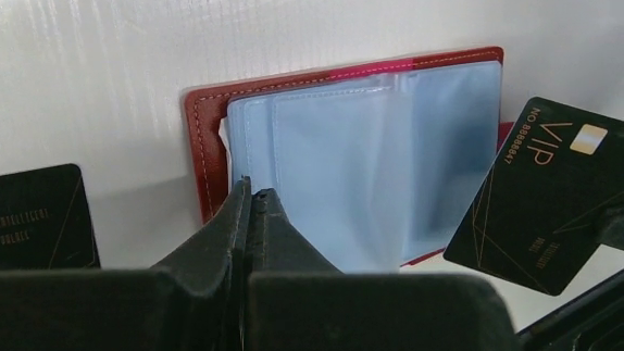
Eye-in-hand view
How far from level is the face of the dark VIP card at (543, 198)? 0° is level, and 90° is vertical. 48°.
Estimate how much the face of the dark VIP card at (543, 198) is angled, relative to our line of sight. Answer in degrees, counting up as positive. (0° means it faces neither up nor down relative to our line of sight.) -21
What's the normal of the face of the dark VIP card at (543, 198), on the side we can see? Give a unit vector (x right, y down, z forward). [-0.32, 0.31, -0.89]
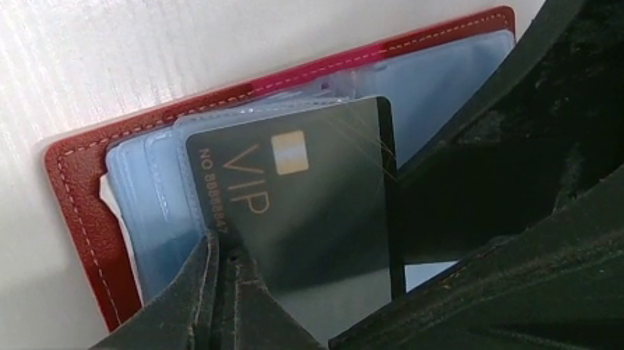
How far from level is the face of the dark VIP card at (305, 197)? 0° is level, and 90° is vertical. 16°.
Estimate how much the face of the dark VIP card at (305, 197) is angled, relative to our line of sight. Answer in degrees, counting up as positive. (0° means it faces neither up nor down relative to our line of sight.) -20
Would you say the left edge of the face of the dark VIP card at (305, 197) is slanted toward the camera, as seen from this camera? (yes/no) Yes.
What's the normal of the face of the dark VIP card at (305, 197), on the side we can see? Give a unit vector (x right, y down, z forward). [0.28, 0.30, -0.91]
